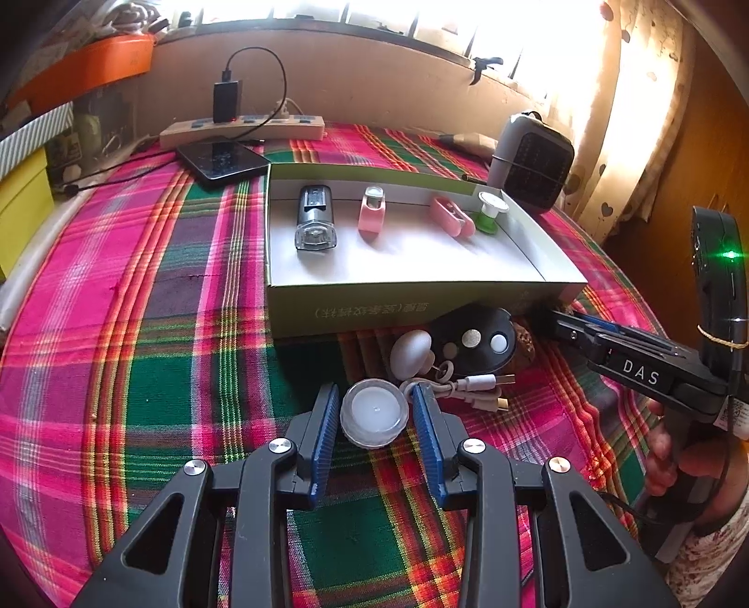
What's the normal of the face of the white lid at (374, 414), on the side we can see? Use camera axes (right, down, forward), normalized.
(0.07, -0.53, -0.84)

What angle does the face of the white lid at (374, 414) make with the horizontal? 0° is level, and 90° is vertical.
14°

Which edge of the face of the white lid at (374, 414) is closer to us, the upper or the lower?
lower

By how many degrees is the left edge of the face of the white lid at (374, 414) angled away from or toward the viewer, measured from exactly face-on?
4° toward

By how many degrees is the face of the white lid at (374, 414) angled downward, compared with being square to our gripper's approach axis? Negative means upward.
-45

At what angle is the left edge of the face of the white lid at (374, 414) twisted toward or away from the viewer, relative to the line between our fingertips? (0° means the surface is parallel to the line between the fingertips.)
3° toward

